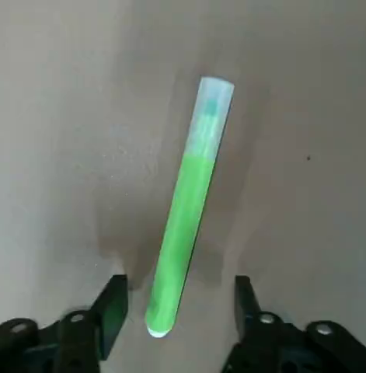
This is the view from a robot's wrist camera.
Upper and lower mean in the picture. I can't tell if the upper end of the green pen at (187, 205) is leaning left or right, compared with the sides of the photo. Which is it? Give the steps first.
Ends: upper (219, 78); lower (155, 336)
Result: right
